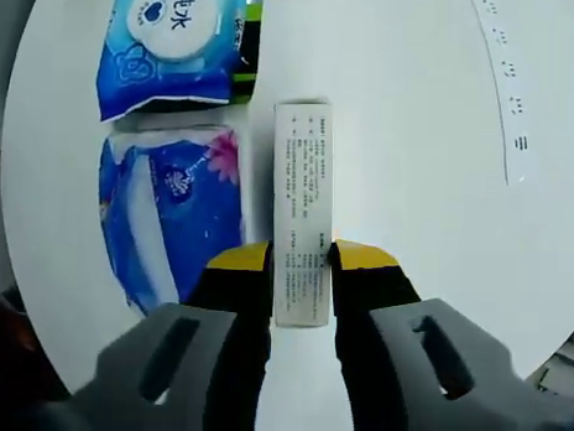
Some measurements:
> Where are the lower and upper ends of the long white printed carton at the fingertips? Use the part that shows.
(300, 328) and (305, 100)
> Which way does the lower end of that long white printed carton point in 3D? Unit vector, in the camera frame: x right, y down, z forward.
[-0.03, 1.00, -0.03]
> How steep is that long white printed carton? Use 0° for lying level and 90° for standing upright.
11°
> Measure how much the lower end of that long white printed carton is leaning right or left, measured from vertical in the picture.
Left by 1°
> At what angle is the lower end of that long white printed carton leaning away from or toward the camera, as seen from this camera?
Toward by 2°
